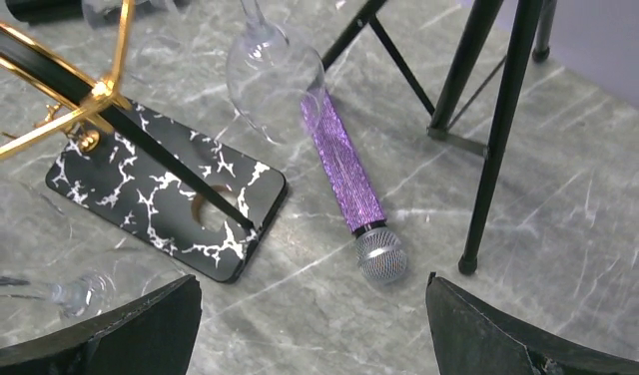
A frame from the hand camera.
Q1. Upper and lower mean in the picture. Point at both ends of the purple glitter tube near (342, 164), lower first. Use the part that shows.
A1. (368, 228) and (316, 96)

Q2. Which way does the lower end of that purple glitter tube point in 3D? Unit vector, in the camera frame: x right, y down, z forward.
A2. x=0.32, y=0.86, z=-0.40

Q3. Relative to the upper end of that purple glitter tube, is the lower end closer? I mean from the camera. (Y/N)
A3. Y

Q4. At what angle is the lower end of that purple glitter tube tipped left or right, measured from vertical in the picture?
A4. 22 deg right

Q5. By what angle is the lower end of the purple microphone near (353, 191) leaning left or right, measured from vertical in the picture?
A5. 23 deg right

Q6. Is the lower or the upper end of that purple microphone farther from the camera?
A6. Upper

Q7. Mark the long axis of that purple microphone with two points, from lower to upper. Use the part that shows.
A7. (391, 281) and (313, 97)

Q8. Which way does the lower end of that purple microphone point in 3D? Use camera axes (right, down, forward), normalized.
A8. x=0.33, y=0.84, z=-0.43

